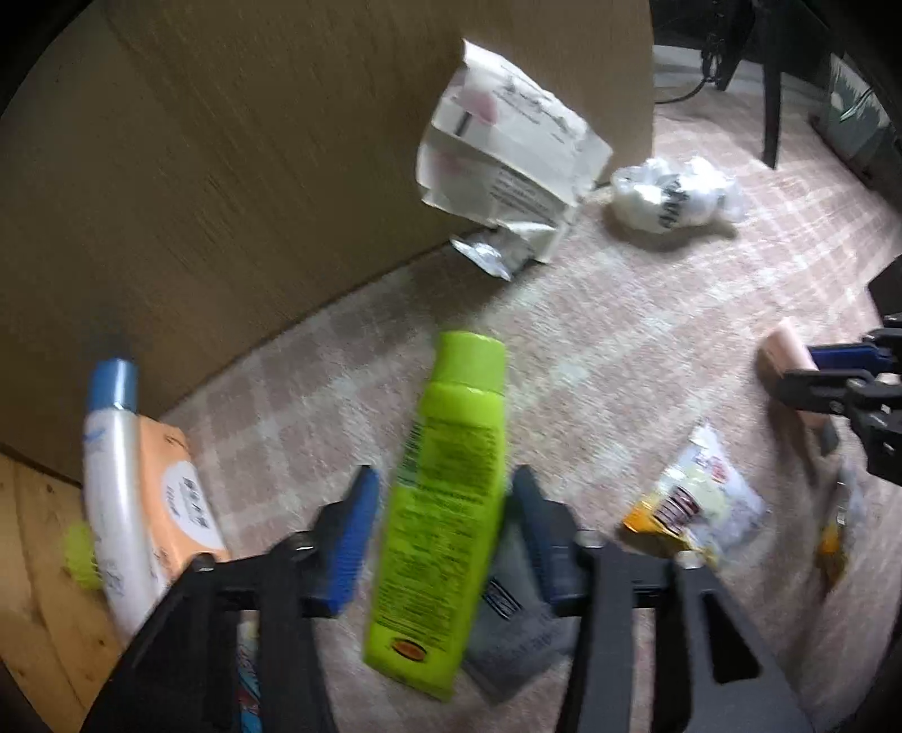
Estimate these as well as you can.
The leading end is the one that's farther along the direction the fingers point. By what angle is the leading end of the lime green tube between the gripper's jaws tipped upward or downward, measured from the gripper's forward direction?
65° up
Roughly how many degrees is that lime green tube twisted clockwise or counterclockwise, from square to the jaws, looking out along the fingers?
11° CW
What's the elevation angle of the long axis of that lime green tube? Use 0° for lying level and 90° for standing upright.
3°
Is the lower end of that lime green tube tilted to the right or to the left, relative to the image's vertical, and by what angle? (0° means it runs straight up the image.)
10° left
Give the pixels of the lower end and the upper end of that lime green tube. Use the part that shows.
406,693 and 473,333
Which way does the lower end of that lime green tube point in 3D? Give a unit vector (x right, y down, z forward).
(-0.17, 0.96, -0.22)
